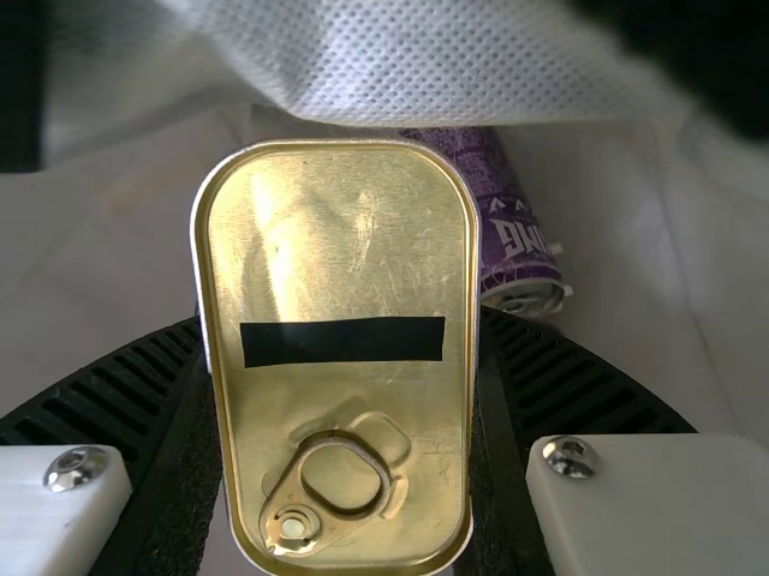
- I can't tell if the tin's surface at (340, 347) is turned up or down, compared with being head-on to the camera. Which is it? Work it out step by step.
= Normal (right, down, forward): [0.02, 0.16, -0.99]
Result: down
